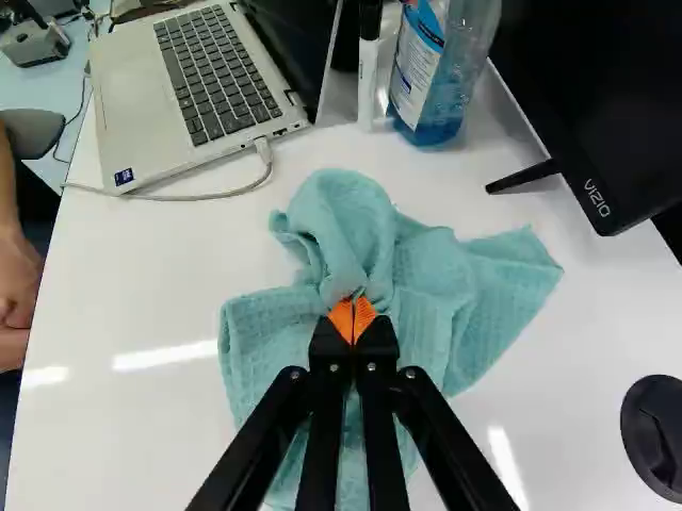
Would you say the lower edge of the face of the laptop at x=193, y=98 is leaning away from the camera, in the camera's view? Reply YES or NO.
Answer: NO
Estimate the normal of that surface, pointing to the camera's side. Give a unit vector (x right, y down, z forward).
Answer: [-0.04, -0.39, -0.92]
